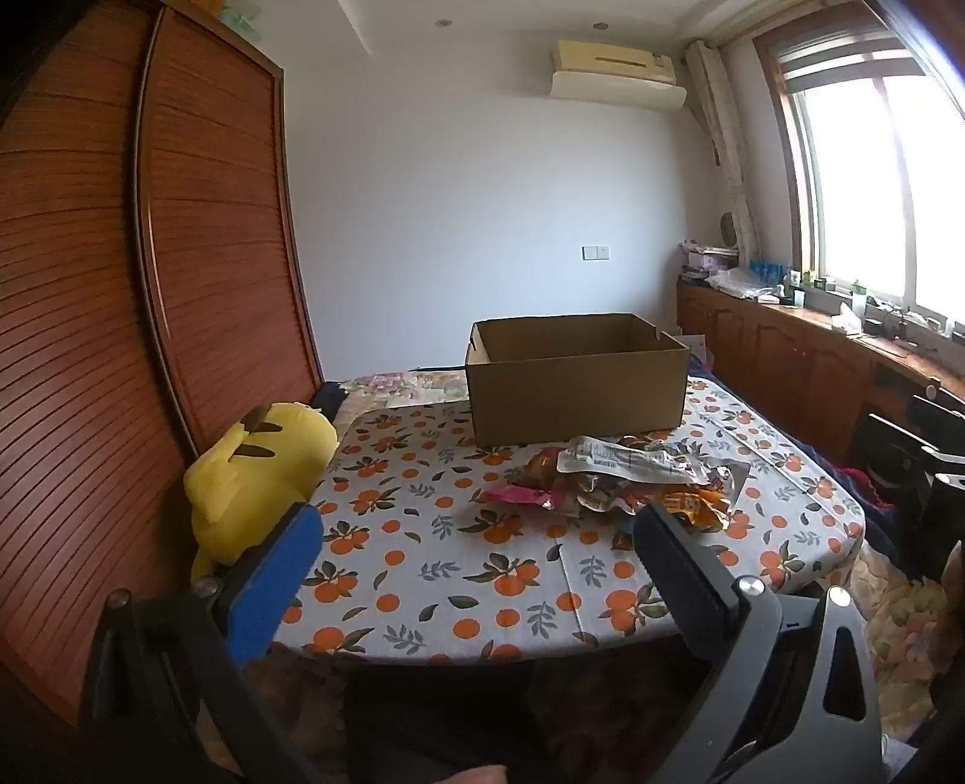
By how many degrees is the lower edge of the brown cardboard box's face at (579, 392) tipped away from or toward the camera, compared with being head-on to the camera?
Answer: 27 degrees away
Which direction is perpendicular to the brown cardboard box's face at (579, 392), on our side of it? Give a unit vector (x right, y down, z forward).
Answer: x=0.00, y=0.43, z=-0.90
